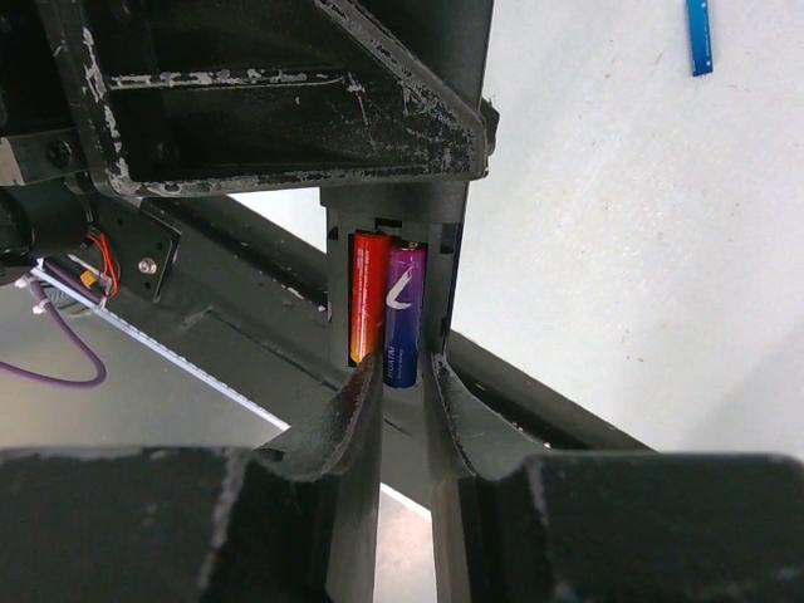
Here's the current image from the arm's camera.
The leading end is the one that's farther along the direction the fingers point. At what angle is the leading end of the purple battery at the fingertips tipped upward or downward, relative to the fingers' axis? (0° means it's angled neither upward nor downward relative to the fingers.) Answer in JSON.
{"direction": "up", "degrees": 60}
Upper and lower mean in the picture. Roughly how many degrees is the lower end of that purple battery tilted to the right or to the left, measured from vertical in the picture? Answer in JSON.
{"direction": "left", "degrees": 3}
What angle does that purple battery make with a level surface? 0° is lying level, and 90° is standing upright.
1°
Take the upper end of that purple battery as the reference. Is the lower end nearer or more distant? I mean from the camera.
more distant
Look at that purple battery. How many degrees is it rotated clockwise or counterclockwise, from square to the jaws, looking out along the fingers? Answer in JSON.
{"direction": "CW", "degrees": 4}
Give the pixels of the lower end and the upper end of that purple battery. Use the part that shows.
(399, 387) and (408, 243)
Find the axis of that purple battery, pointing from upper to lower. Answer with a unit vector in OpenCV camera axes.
(-0.05, 0.93, 0.36)
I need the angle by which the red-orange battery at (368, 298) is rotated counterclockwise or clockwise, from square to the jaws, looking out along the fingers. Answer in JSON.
{"direction": "CW", "degrees": 6}
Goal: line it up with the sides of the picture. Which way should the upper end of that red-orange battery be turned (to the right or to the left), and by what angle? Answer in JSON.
{"turn": "left", "degrees": 3}
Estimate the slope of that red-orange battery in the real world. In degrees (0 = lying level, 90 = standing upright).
5°
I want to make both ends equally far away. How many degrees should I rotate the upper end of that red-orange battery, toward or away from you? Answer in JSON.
{"turn": "away", "degrees": 25}
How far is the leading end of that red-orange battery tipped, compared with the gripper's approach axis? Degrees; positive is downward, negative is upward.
-65
